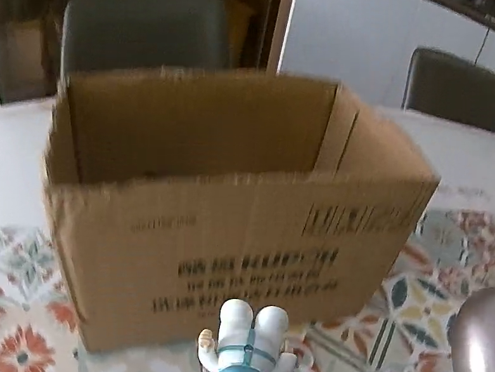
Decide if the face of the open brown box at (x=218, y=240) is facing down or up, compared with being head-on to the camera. down
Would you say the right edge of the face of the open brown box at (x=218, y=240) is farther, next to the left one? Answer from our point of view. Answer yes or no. yes
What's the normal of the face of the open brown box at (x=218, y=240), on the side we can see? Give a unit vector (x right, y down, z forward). [0.26, 0.62, -0.74]
